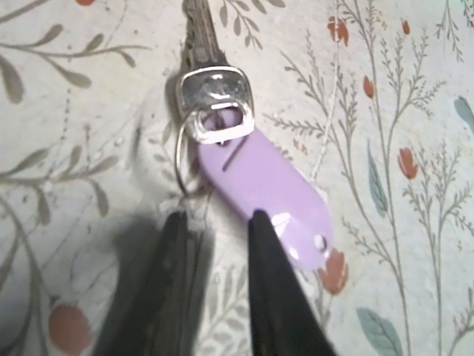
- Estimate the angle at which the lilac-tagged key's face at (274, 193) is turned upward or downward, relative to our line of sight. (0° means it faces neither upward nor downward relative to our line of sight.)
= up by 7°
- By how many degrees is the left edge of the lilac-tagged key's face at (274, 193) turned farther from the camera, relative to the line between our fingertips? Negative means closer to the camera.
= -22
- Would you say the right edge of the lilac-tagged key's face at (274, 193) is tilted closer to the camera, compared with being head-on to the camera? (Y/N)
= N
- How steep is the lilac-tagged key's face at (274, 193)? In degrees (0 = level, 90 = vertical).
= 9°
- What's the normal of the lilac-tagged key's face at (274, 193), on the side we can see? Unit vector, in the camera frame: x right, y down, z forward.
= [0.44, -0.13, -0.89]
